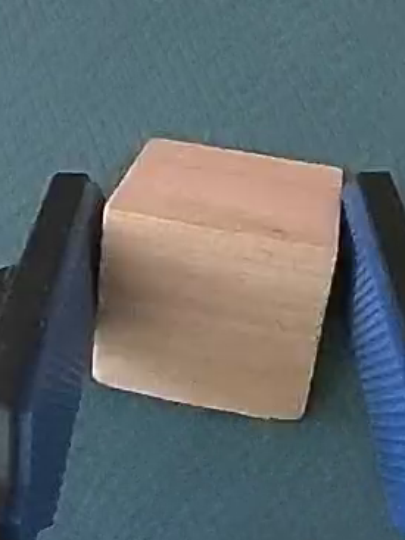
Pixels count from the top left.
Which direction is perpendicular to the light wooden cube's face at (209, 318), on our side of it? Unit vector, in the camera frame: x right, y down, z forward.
(-0.20, 0.56, -0.81)
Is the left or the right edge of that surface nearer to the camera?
Right
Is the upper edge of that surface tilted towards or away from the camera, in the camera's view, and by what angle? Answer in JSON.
{"direction": "towards", "degrees": 38}
